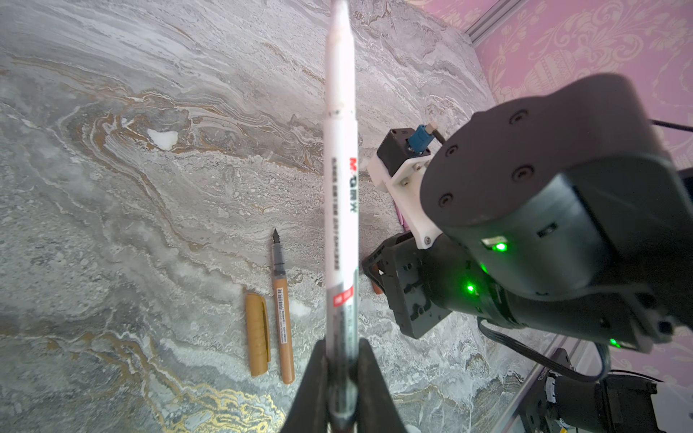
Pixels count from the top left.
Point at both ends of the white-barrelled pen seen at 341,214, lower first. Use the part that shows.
342,431 and 339,0

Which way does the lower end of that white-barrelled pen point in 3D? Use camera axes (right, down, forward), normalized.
(0.00, 0.99, 0.11)

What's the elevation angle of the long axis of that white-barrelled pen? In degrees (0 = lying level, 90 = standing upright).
21 degrees

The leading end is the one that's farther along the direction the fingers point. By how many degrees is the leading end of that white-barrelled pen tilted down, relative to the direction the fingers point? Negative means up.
-69

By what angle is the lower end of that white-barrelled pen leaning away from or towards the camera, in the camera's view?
10 degrees away from the camera

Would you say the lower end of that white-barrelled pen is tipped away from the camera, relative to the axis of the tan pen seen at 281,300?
yes

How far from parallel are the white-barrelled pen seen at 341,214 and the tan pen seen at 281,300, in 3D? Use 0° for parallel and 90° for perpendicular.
21 degrees

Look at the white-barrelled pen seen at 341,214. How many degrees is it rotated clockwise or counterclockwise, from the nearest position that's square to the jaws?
0 degrees

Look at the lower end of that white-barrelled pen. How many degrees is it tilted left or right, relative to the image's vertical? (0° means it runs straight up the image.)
0 degrees

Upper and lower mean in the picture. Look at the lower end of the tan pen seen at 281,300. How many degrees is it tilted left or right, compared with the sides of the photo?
5 degrees right

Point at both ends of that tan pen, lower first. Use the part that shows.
288,384 and 275,228

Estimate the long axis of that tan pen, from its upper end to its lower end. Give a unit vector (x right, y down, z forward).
(0.16, 0.96, -0.22)

